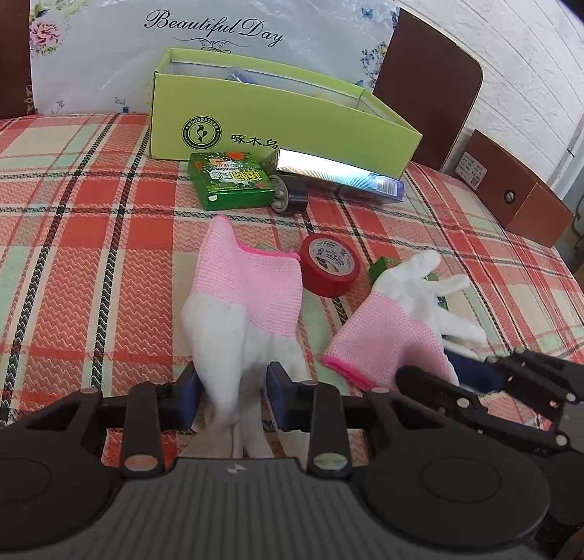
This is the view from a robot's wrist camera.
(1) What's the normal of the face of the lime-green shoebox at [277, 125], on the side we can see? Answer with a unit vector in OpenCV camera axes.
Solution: x=0.19, y=0.78, z=-0.59
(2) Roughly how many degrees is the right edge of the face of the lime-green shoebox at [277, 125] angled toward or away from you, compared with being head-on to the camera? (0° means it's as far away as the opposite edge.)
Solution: 12 degrees away
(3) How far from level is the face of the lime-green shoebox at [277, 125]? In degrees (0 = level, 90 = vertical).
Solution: 89 degrees
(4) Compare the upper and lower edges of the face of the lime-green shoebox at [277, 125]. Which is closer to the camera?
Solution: upper
